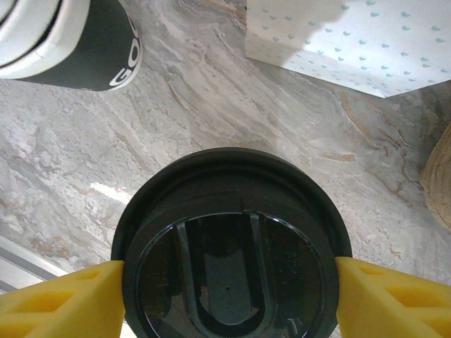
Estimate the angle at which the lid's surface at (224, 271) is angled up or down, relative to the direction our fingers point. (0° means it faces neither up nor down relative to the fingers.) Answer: Up by 14°
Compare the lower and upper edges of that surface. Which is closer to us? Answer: The upper edge
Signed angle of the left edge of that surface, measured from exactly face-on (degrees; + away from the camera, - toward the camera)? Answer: 3
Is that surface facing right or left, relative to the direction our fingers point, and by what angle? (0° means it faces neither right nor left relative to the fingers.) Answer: Left by 2°
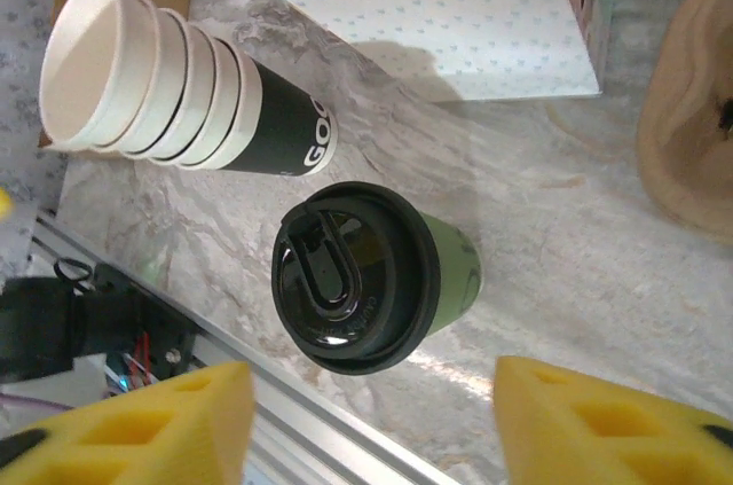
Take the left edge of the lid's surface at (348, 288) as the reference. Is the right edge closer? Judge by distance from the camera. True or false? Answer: True
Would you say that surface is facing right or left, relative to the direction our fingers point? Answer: Left
